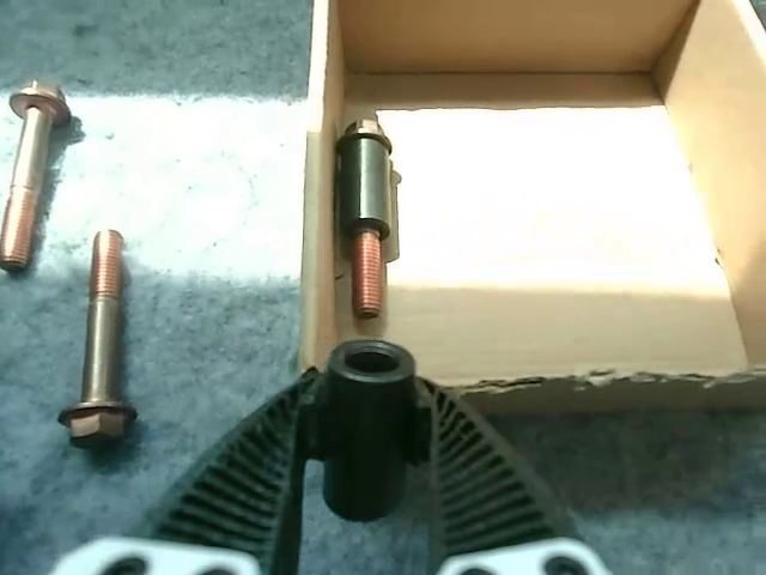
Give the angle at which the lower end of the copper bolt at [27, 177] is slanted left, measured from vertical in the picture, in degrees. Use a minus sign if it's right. 12
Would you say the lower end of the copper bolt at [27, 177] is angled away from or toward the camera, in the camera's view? toward
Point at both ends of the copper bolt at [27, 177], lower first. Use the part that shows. [8, 271] and [47, 83]
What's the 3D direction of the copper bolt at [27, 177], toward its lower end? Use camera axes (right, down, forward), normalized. [0.06, 0.93, -0.36]
